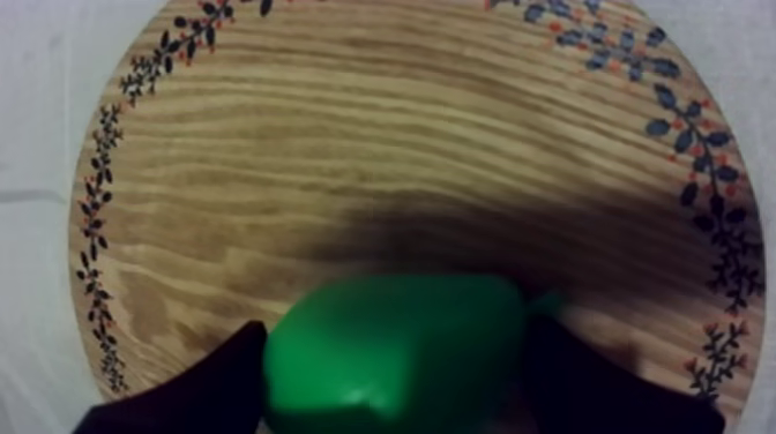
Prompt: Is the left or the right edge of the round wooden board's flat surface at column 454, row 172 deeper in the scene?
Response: The left edge.

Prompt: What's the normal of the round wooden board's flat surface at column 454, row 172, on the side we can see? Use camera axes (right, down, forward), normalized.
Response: (-0.32, 0.16, -0.93)

